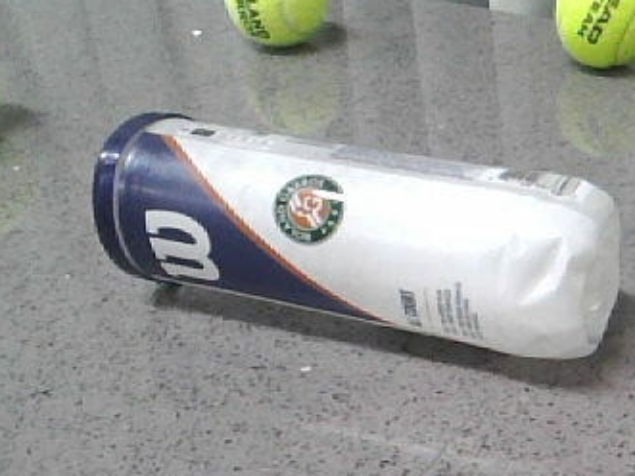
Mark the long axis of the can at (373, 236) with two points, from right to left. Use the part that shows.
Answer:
(620, 278) and (92, 188)
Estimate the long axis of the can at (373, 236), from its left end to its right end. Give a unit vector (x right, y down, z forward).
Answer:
[0.86, 0.13, -0.49]
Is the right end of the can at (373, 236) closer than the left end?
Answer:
Yes.
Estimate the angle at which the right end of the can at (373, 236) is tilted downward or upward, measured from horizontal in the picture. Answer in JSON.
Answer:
{"direction": "down", "degrees": 10}
